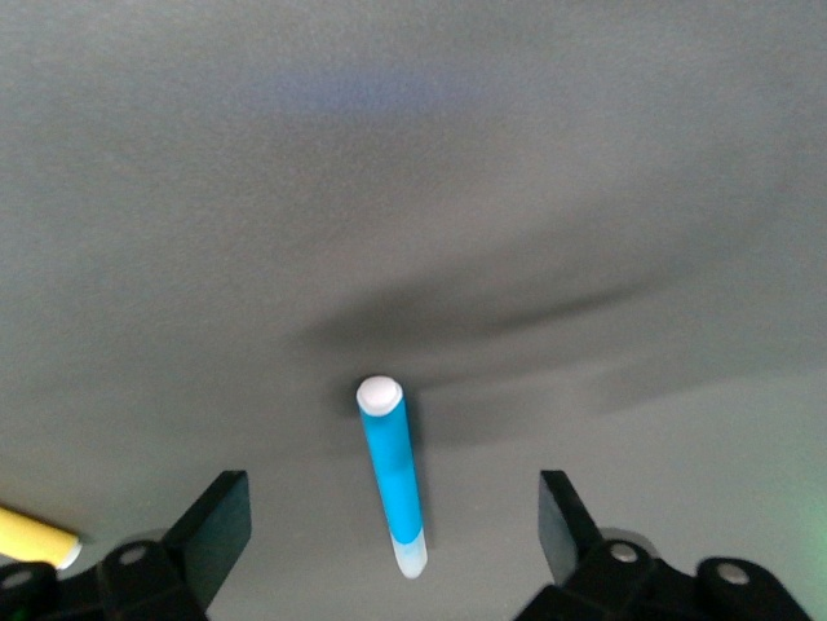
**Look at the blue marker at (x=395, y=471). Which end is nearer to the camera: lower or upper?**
Upper.

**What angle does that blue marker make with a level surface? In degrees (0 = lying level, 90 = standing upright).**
1 degree.

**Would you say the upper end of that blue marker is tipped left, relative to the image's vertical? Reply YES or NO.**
YES

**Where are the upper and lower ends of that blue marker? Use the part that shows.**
(x=376, y=376) and (x=416, y=577)

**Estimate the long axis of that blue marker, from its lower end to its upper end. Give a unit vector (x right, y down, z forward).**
x=-0.09, y=-0.77, z=-0.63

